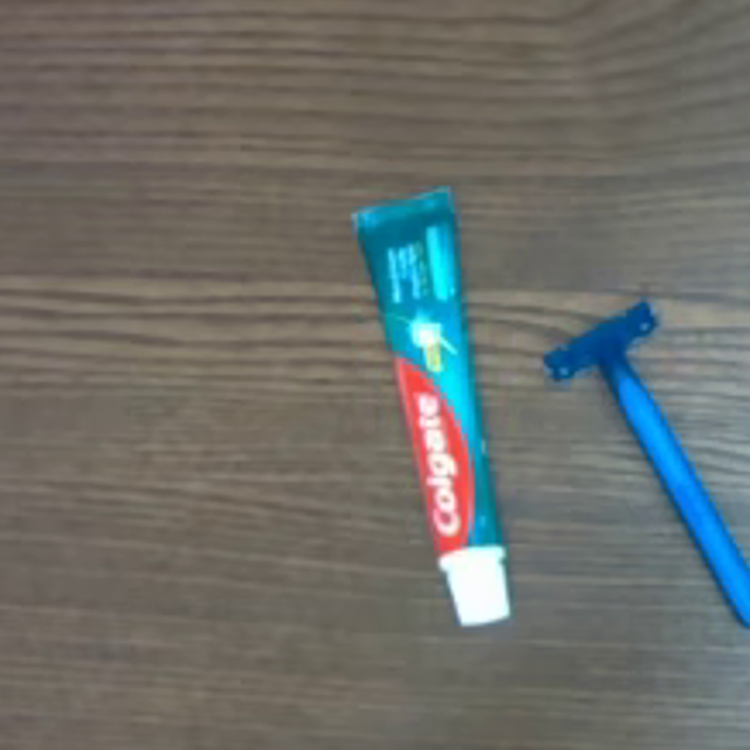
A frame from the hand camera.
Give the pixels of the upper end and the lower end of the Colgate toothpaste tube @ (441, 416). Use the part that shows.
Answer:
(396, 195) and (484, 624)
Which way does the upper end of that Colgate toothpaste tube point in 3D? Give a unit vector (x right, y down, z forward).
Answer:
(-0.15, -0.92, 0.37)
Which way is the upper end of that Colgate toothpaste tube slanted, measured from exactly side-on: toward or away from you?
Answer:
Away from me
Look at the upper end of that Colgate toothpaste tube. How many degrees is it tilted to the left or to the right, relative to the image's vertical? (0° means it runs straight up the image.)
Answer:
12 degrees to the left
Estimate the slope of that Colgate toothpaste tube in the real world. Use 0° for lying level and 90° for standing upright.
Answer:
5 degrees
